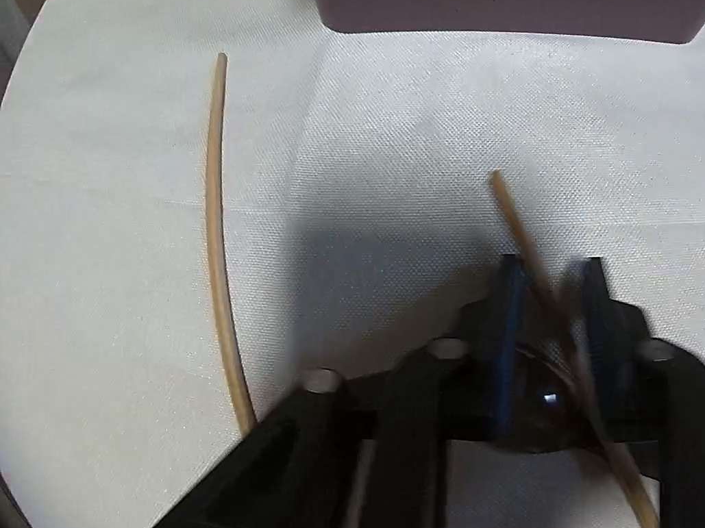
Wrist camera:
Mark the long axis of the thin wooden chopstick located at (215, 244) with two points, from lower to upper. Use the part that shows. (251, 433) and (224, 52)
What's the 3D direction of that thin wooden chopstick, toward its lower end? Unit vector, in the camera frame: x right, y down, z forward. [0.18, 0.95, -0.26]
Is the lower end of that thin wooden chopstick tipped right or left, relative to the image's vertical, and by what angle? Right by 4°.
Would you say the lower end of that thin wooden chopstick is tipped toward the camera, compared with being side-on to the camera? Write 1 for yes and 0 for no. 1
